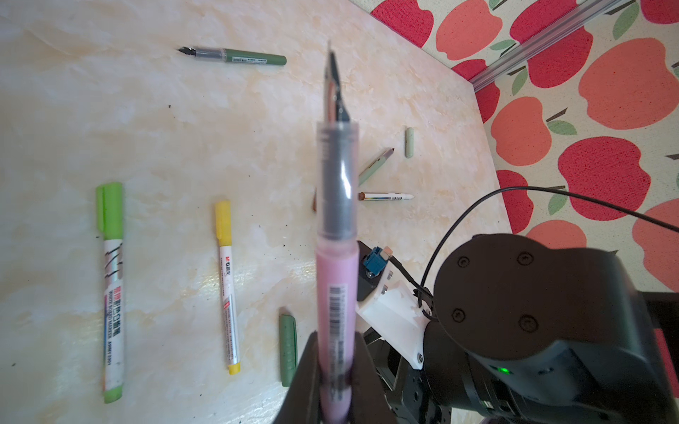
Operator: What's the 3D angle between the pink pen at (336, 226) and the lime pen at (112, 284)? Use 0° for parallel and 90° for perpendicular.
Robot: 28 degrees
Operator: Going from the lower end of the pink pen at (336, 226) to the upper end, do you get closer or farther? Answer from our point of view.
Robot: closer
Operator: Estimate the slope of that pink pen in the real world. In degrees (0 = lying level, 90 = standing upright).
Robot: 27 degrees
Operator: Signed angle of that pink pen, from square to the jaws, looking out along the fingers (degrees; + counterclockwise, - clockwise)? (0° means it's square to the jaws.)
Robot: 0
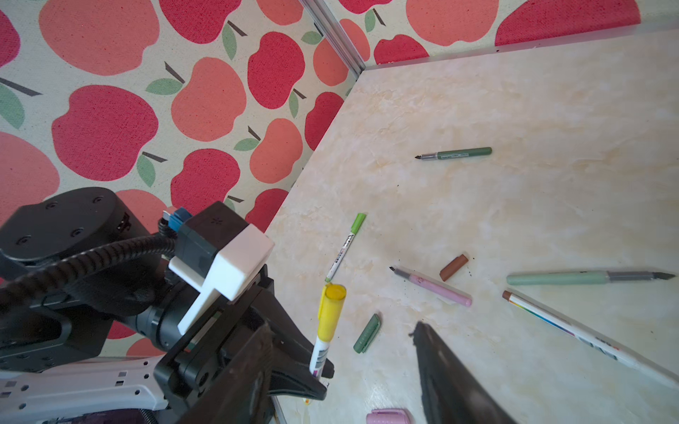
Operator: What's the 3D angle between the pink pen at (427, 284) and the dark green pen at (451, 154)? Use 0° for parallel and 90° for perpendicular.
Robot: 7 degrees
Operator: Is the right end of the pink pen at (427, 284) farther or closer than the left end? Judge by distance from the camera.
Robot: closer
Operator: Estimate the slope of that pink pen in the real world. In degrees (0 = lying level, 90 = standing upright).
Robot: 1 degree
